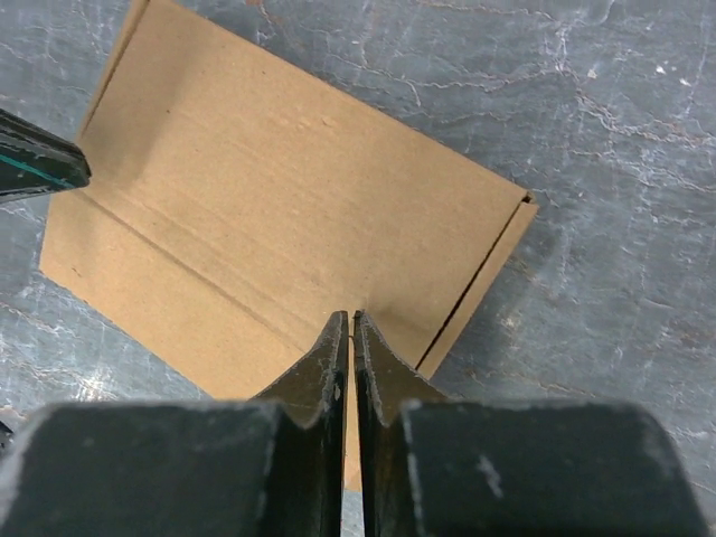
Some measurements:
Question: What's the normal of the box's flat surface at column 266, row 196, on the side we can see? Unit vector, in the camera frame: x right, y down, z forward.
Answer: (-0.24, 0.04, -0.97)

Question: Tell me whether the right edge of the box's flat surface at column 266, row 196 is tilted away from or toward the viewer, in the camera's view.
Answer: toward

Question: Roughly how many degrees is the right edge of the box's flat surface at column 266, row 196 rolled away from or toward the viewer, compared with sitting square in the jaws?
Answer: toward by 15°

